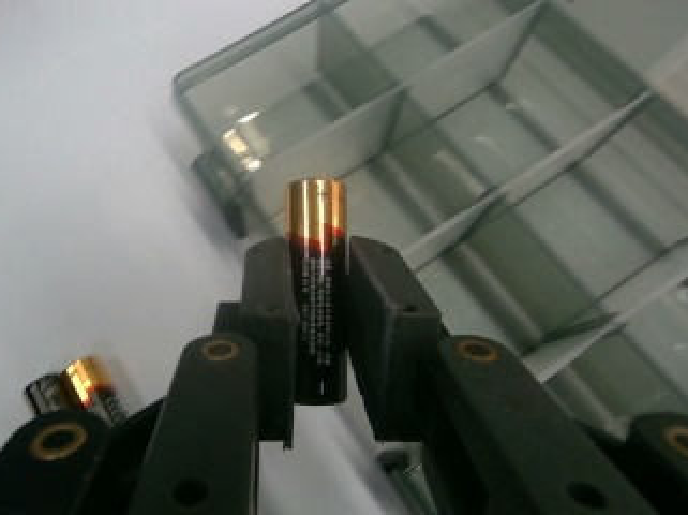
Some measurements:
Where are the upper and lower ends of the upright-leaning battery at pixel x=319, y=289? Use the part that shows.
x=315, y=178 and x=323, y=404

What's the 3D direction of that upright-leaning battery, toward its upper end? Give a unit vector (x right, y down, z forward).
x=-0.04, y=-1.00, z=-0.04

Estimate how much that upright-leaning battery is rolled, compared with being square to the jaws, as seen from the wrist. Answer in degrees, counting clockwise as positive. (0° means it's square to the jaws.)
-3

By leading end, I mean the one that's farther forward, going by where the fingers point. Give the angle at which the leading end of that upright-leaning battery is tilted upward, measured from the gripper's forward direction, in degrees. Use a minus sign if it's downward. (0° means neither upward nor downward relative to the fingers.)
74

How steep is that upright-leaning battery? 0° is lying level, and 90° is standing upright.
20 degrees

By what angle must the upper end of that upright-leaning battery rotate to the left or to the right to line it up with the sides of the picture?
turn it 2 degrees to the right

